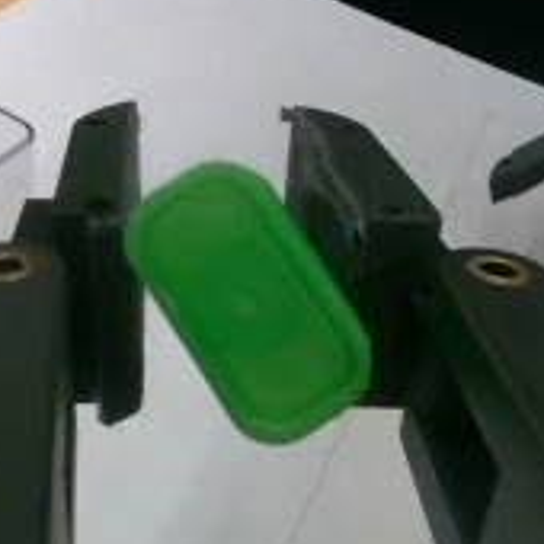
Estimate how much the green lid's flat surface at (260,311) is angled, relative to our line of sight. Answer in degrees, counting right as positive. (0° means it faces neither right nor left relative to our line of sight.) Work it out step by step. Normal (right, down, forward): (0.05, -0.05, -1.00)
Result: 2
